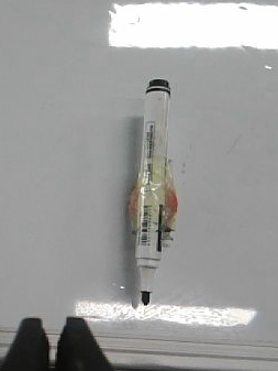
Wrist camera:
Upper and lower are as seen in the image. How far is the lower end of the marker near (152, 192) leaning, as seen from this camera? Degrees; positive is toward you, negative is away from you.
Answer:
12
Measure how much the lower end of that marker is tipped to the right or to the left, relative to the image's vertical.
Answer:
3° to the left.
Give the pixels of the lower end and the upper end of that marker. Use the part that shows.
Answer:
(147, 304) and (158, 79)
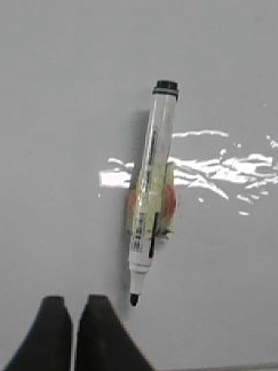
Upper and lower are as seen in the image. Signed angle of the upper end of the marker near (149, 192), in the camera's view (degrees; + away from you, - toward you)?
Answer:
-3
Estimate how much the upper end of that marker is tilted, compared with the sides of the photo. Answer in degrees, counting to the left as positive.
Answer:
-9
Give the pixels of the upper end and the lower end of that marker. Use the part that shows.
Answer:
(167, 80) and (131, 305)
